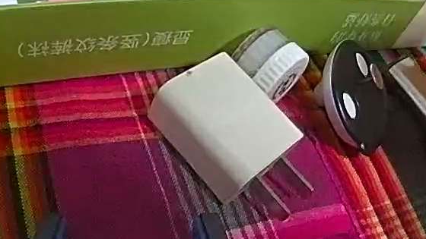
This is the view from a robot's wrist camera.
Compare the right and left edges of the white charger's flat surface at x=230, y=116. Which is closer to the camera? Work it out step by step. Normal (right, down, forward): (0.31, -0.53, -0.79)
Result: the left edge
